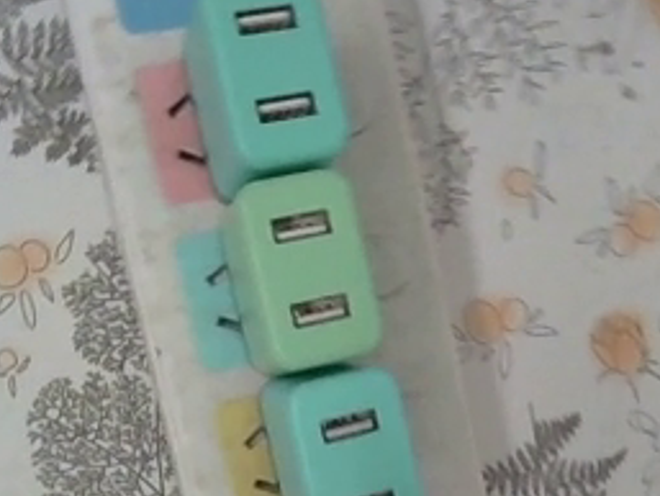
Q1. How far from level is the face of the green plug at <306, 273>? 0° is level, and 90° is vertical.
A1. 1°.

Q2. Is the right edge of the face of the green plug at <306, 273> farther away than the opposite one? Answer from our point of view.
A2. Yes.

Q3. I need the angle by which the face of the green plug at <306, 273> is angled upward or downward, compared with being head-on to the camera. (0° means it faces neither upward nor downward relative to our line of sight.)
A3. Upward by 6°.

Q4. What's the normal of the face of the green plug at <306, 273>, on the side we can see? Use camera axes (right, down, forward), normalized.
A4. x=0.18, y=-0.12, z=-0.98

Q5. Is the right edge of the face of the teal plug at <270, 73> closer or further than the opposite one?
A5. Further.

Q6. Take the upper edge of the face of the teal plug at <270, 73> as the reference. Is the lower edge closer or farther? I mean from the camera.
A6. Closer.

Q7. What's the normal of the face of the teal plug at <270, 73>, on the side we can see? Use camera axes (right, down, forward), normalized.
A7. x=0.21, y=-0.16, z=-0.96

